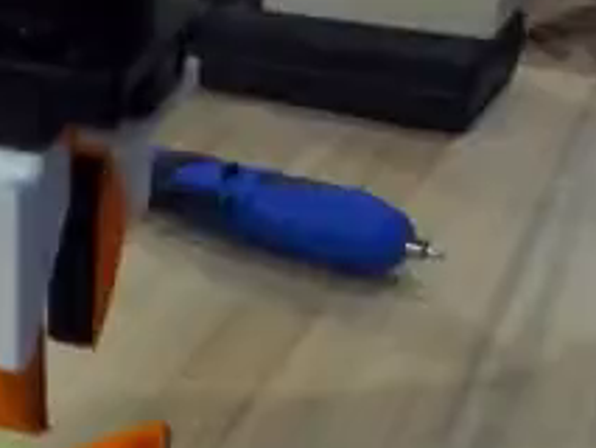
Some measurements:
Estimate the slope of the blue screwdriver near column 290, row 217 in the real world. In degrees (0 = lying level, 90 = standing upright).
1 deg
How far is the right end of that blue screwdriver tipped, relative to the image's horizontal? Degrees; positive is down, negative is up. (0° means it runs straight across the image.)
15
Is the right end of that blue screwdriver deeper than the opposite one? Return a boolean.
false
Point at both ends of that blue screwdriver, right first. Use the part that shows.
column 434, row 256 and column 150, row 178
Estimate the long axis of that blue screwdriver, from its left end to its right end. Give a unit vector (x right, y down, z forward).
[0.86, 0.25, -0.44]
